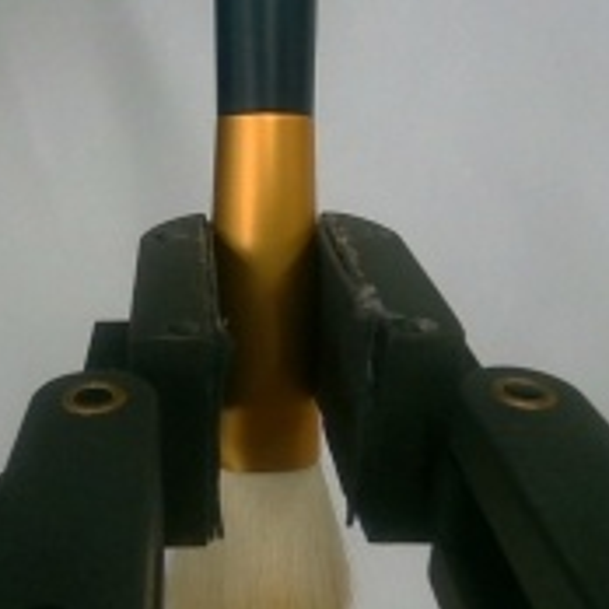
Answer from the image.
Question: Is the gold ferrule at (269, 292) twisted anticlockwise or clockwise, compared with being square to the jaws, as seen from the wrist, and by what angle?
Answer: anticlockwise by 3 deg

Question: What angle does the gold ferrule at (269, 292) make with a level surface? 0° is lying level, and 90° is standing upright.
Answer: 38 deg

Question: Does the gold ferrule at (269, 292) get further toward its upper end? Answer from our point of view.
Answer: no

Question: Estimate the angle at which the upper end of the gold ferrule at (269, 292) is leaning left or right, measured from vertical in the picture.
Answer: left by 2 deg

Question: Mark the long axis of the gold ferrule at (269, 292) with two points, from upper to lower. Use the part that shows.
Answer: (264, 113) and (274, 470)

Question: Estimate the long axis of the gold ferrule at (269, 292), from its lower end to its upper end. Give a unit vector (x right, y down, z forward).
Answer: [-0.02, -0.97, -0.24]

